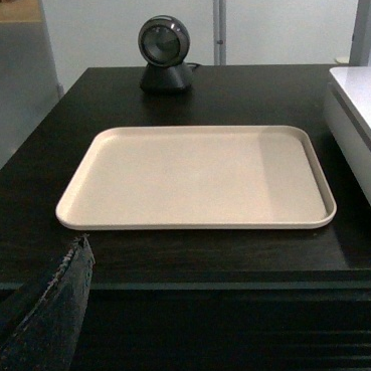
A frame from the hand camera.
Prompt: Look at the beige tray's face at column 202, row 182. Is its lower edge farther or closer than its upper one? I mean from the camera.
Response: Closer.

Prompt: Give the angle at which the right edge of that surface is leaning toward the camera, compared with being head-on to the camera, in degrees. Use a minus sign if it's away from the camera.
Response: 5

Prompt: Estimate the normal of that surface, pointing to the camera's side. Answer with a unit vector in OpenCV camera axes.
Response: x=-0.07, y=-0.82, z=-0.57

